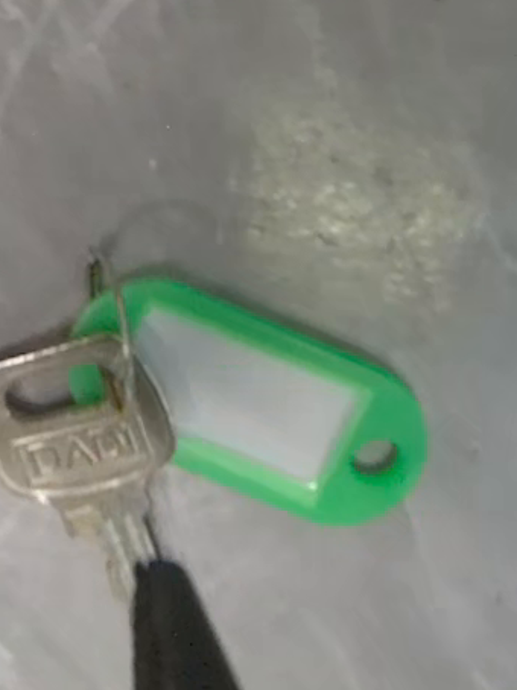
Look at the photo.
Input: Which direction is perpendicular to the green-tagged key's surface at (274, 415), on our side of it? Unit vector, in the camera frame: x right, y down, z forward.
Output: x=0.16, y=0.47, z=-0.87
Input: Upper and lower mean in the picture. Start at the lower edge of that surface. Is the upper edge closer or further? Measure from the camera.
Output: closer
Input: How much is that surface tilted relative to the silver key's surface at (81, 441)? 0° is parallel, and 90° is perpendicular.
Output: 1°
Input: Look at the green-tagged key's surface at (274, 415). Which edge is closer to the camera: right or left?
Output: the left edge
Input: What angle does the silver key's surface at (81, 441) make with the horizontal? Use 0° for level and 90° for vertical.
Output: 1°
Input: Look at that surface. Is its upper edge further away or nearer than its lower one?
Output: nearer
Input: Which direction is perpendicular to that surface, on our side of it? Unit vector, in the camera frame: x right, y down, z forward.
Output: x=0.17, y=0.46, z=-0.87
